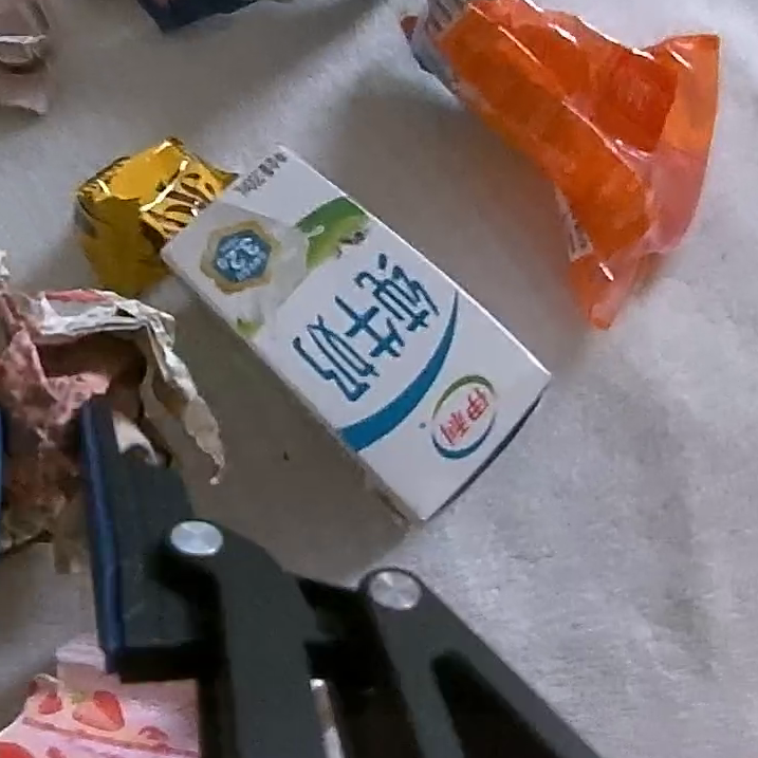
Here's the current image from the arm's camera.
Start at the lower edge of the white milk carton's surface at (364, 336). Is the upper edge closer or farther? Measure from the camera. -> Farther.
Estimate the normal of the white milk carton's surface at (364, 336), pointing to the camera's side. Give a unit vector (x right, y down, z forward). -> [0.02, -0.29, -0.96]
